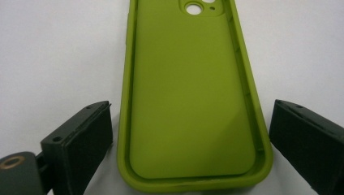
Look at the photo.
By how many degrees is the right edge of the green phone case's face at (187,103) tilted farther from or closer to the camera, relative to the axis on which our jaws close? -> 1° farther from the camera
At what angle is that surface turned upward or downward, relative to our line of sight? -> 21° upward
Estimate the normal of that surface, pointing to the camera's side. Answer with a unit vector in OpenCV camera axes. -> (0.02, -0.39, -0.92)
